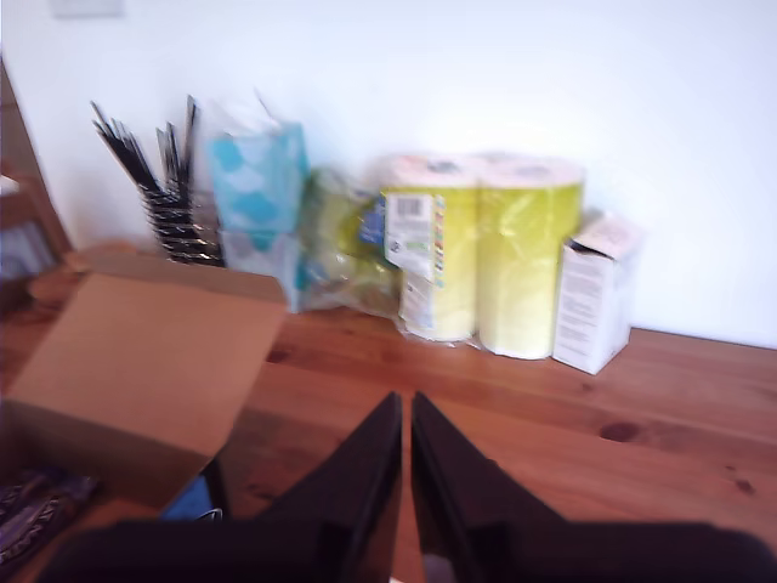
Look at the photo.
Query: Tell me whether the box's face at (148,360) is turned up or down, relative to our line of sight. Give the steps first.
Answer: Normal (right, down, forward): x=-0.23, y=-0.60, z=-0.77
Result: up
